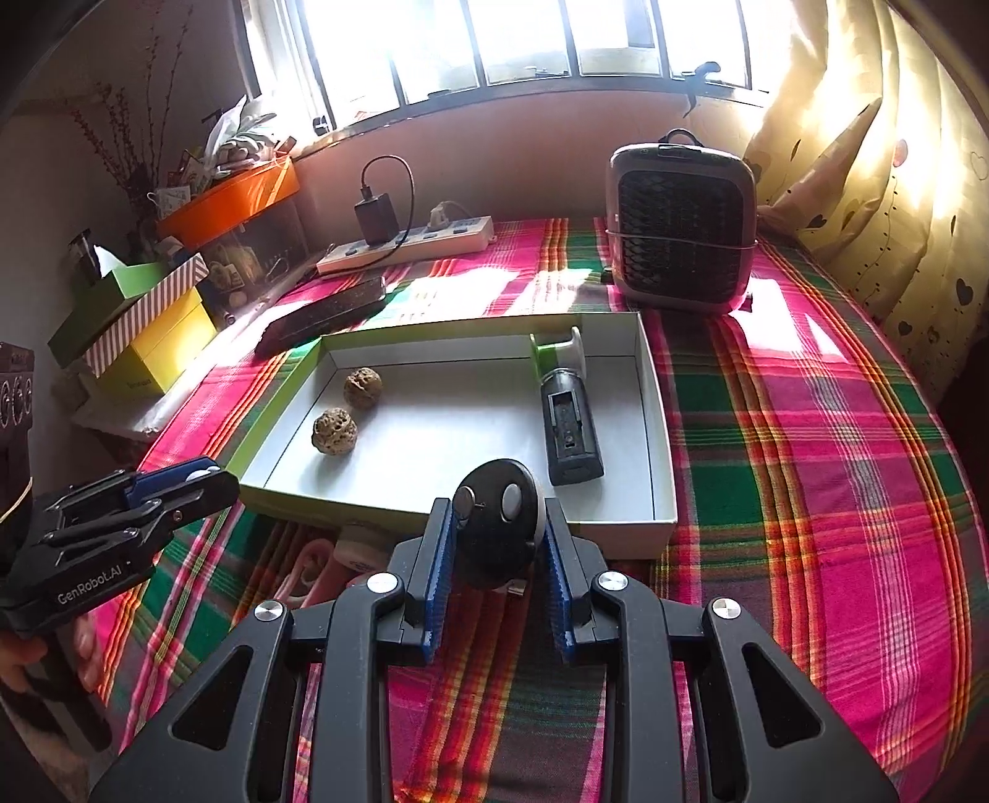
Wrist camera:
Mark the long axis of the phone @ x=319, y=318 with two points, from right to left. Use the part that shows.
x=387, y=290 and x=252, y=349
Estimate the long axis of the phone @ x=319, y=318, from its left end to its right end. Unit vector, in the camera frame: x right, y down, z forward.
x=0.94, y=-0.33, z=0.09
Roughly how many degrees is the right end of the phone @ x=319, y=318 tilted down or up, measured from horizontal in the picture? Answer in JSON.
{"direction": "up", "degrees": 24}
